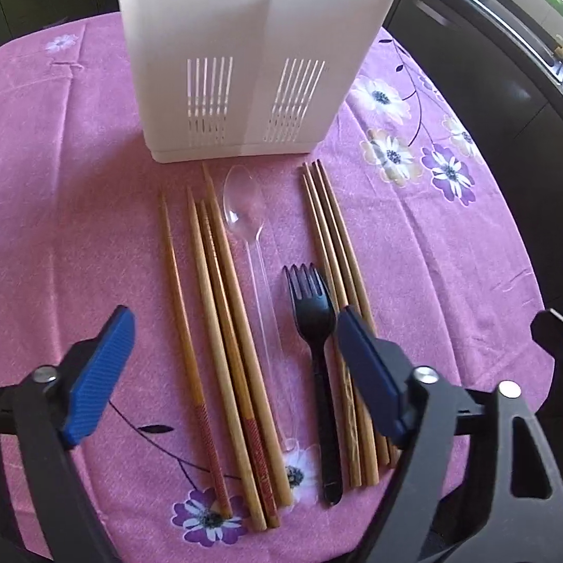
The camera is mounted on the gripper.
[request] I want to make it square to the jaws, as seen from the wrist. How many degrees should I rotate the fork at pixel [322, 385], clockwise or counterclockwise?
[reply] turn it clockwise by 8°
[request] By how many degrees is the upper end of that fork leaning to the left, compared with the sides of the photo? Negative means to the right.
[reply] 7
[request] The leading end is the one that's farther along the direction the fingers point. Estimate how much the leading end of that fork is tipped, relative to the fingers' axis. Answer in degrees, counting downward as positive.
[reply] -54
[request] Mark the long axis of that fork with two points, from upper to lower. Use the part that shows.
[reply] [304, 263] and [333, 504]
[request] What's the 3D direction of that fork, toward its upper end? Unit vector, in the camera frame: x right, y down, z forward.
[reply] (-0.15, -0.97, 0.17)
